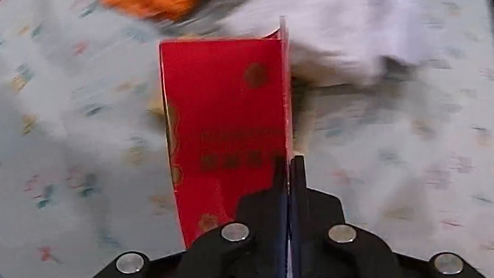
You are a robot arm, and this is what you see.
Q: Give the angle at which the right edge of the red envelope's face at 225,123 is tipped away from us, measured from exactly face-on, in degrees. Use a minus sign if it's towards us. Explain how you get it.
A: Normal (right, down, forward): (-0.06, 0.27, -0.96)
Result: -7
